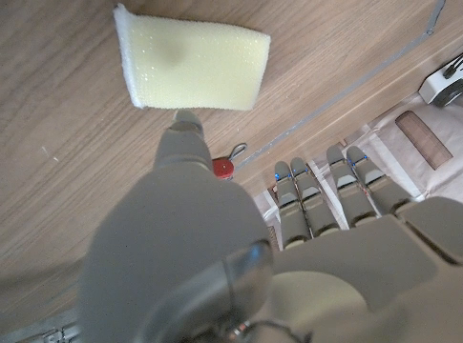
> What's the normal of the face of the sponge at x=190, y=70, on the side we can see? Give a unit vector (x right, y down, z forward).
[0.35, 0.83, -0.44]
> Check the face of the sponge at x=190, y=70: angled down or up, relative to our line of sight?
Down.
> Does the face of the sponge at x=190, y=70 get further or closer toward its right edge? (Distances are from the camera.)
Further.
